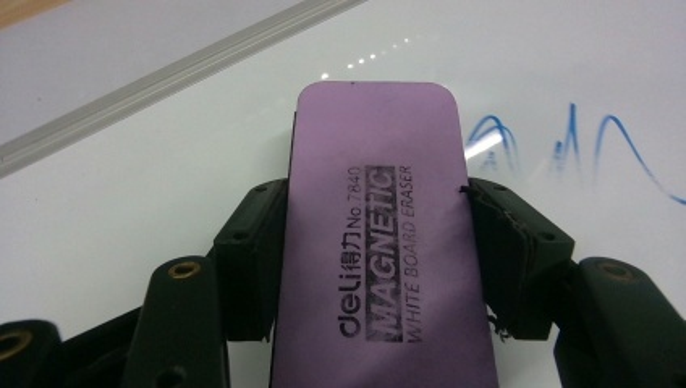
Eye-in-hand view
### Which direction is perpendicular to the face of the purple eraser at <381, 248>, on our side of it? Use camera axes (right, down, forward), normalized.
[0.00, -0.42, -0.91]

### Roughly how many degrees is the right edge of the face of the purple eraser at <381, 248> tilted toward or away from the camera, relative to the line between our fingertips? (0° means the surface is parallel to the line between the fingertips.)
0 degrees

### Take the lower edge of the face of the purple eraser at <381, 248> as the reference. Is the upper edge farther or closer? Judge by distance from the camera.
farther

